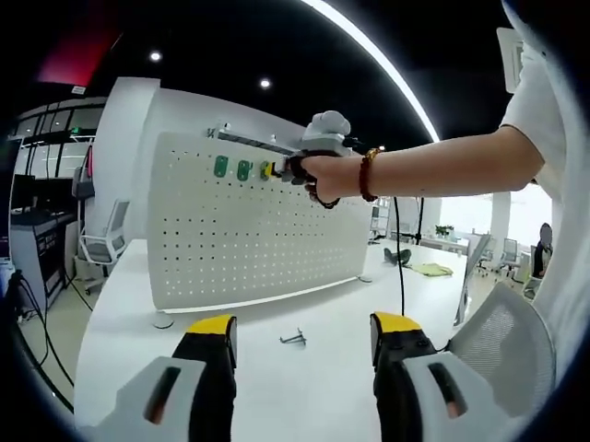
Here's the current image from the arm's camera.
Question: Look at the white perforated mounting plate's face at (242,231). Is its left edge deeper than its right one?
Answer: no

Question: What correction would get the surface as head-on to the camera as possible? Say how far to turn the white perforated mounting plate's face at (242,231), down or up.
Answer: turn it up by 11 degrees

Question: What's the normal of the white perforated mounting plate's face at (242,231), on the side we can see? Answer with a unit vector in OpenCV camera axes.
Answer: (0.60, 0.13, -0.79)

